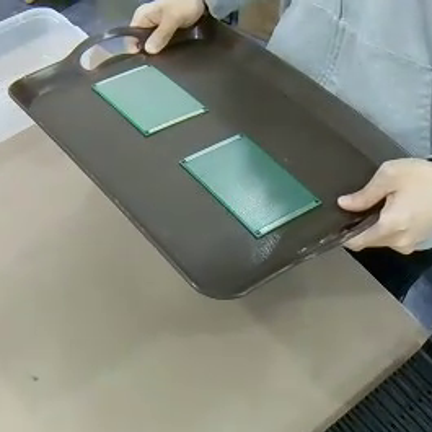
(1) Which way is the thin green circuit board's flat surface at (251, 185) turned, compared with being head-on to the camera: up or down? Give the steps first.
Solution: Normal (right, down, forward): [0.06, -0.67, -0.74]
Result: up
